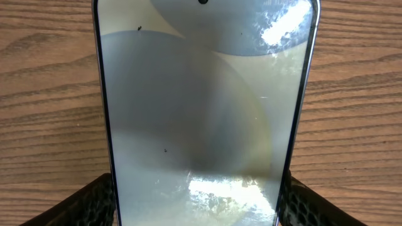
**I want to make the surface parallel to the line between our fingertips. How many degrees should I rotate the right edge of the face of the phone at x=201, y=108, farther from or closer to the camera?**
Turn it farther from the camera by 3 degrees.

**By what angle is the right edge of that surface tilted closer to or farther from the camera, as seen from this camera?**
Closer by 3 degrees.

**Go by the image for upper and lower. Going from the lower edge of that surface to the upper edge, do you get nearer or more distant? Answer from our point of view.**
Nearer.

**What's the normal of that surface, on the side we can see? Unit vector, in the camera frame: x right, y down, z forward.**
(-0.05, 0.30, -0.95)

